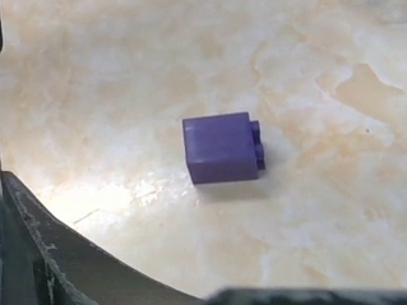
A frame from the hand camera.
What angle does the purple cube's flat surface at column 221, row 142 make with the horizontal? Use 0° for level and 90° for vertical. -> 5°
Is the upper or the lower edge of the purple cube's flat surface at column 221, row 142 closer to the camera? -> the lower edge
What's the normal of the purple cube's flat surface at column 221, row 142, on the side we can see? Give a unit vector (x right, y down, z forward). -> x=-0.05, y=-0.36, z=-0.93
